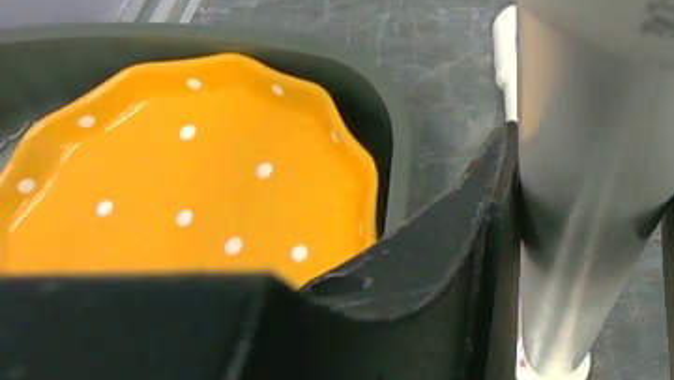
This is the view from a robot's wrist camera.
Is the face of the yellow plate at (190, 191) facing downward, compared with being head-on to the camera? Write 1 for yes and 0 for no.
0

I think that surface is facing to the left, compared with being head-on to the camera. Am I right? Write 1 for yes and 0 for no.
1

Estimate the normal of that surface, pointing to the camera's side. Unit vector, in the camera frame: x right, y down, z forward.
[-0.31, -0.21, -0.93]

